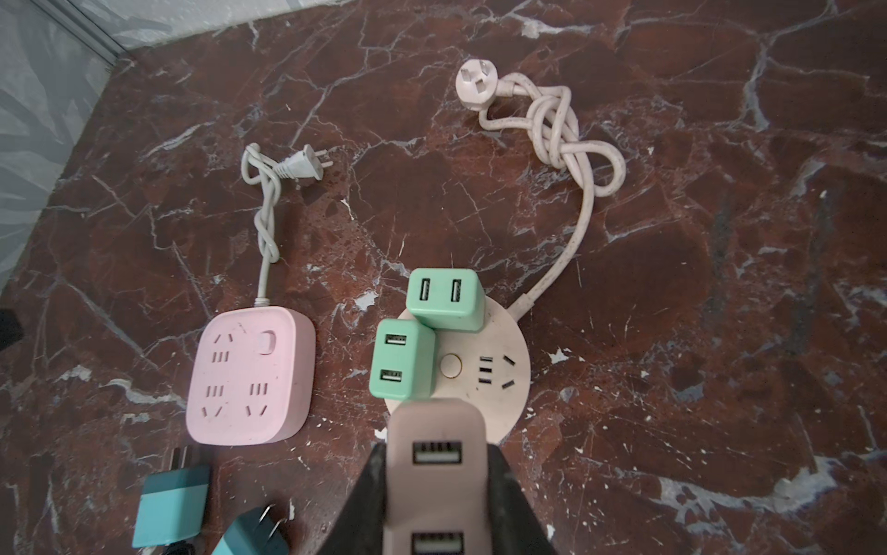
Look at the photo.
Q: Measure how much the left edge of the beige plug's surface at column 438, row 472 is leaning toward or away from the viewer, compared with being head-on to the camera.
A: Toward by 1 deg
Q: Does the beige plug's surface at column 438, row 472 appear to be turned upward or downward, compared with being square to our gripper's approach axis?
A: Up
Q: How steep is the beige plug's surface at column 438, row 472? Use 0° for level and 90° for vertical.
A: 16 deg
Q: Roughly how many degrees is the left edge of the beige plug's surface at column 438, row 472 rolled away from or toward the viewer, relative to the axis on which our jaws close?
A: 0 deg
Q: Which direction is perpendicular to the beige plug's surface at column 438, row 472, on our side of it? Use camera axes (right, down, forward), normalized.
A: x=0.04, y=-0.28, z=-0.96
